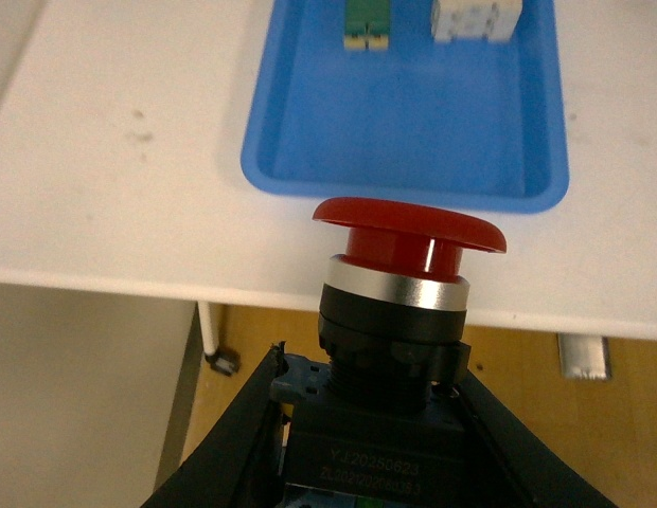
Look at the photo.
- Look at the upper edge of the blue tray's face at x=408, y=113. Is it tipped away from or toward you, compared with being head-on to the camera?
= away
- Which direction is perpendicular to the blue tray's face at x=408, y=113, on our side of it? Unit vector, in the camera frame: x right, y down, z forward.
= (-0.07, -0.33, -0.94)
